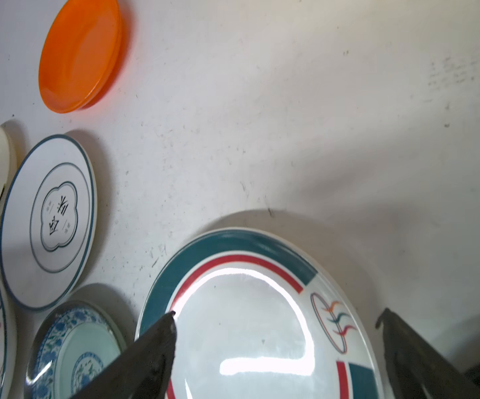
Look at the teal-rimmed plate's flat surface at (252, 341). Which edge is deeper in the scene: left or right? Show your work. Normal (right, down, forward): [-0.51, -0.09, -0.86]
Result: The left edge
